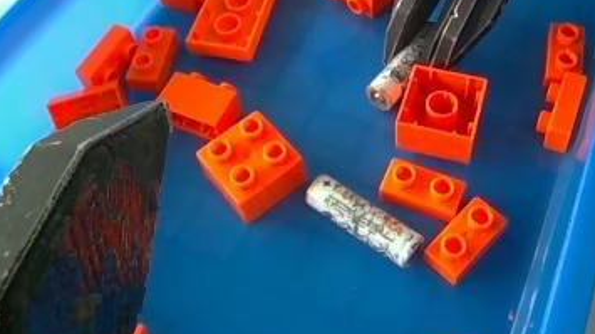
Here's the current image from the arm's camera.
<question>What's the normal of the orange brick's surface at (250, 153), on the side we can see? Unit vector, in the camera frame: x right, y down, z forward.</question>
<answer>[-0.12, -0.50, -0.86]</answer>
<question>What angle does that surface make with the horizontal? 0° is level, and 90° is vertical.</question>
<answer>1 degree</answer>
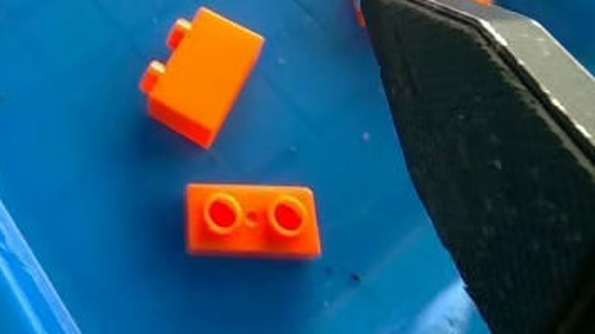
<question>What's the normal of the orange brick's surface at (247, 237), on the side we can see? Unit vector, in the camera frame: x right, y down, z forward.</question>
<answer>[0.23, -0.15, -0.96]</answer>
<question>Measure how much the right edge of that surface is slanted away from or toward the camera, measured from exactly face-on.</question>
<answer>away from the camera by 9 degrees</answer>
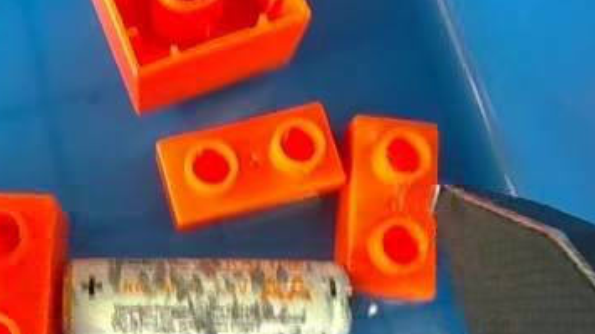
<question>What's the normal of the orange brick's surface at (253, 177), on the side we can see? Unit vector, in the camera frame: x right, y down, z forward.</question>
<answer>[0.25, -0.16, -0.95]</answer>
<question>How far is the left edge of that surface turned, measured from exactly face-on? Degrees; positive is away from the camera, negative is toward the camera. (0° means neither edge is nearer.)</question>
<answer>-11</answer>
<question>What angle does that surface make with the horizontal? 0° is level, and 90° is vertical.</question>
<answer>6 degrees</answer>
